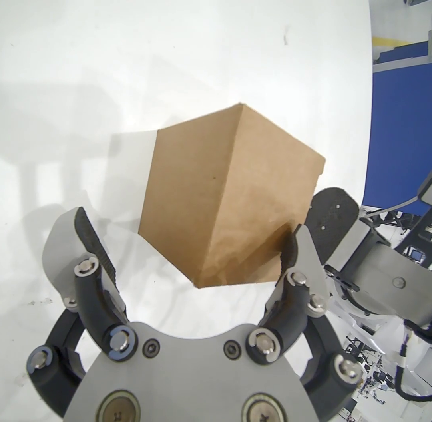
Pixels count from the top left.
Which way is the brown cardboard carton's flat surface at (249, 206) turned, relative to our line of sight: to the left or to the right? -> Right
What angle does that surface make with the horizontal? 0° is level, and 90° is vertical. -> 5 degrees
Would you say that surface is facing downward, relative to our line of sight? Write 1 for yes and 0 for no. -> 1
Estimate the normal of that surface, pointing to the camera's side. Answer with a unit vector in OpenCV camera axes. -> [0.58, 0.24, -0.78]
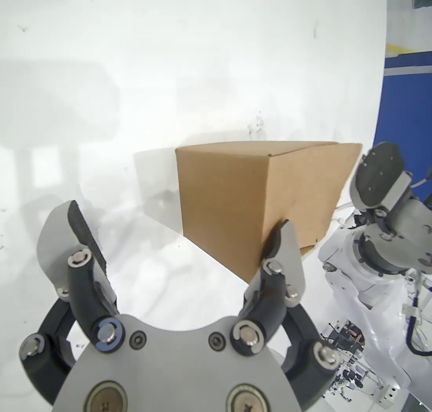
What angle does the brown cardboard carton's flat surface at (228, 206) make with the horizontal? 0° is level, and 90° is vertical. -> 90 degrees
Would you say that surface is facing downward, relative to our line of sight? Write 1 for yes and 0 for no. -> 1
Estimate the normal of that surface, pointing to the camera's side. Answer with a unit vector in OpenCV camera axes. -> [-0.73, 0.29, -0.61]
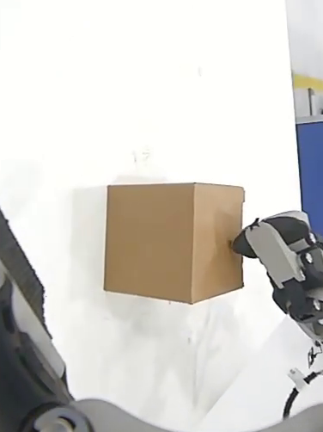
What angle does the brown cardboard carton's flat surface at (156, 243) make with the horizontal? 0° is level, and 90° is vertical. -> 90 degrees
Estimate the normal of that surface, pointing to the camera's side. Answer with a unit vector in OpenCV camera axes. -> [-0.60, -0.01, -0.80]
